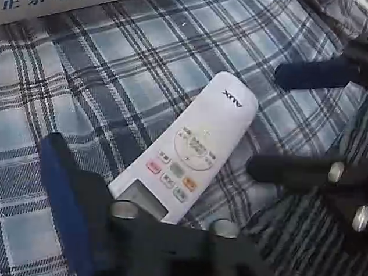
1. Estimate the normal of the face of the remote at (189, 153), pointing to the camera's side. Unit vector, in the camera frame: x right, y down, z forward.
[0.44, -0.47, -0.77]
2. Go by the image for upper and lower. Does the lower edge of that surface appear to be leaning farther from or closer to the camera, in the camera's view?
Closer to the camera.
